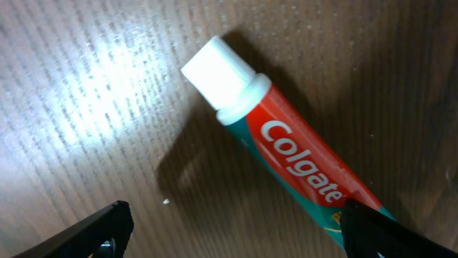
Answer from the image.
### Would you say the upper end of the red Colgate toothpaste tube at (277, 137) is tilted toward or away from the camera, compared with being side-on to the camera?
Toward.

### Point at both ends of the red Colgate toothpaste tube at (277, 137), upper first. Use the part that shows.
(200, 50) and (366, 237)

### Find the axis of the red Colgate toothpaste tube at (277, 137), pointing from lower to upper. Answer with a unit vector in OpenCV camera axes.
[-0.67, -0.70, -0.25]

